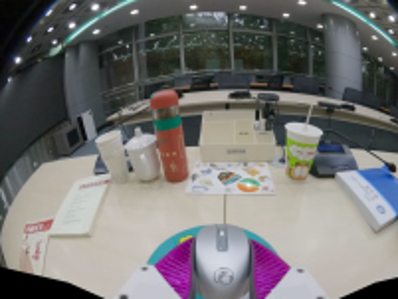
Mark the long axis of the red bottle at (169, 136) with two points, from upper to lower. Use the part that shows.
(162, 90) and (179, 181)
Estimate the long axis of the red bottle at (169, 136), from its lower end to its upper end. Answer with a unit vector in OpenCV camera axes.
(-0.12, -0.92, -0.38)
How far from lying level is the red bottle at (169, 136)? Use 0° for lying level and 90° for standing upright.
87 degrees
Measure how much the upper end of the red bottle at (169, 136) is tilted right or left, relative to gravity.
0 degrees
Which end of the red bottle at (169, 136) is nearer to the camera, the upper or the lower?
The upper end
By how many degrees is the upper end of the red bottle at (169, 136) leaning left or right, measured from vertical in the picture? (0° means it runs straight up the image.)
Left by 10 degrees
